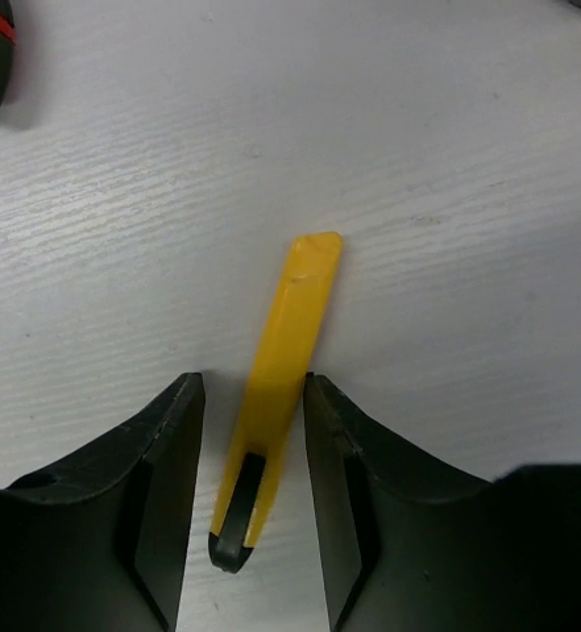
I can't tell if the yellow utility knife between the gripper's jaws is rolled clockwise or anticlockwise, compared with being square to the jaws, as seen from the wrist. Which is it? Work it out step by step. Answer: Ends: upper (319,228); lower (224,570)
Axis, lower to upper (right, down, forward): (0.26, -0.96, -0.05)
Fingers: (-0.04, -0.76, 0.65)
Result: Clockwise.
